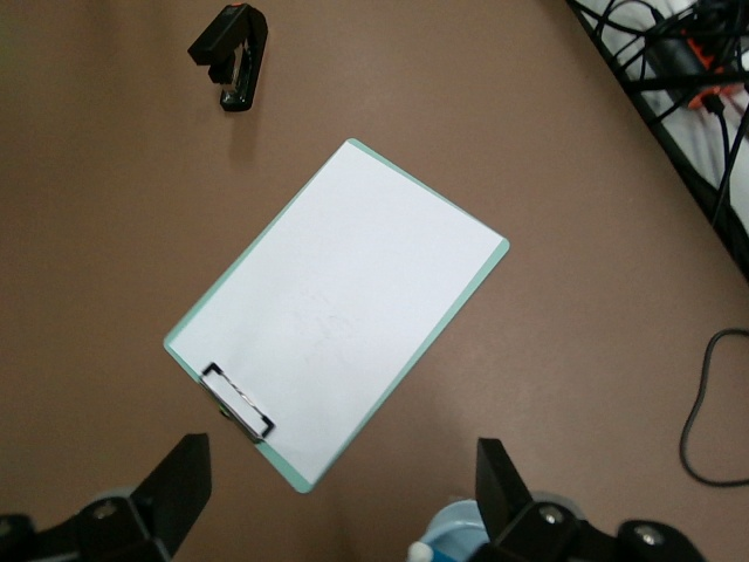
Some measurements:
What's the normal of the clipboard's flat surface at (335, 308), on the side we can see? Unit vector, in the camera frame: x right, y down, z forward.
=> x=-0.18, y=-0.32, z=-0.93
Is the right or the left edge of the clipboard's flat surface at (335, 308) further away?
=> Left.
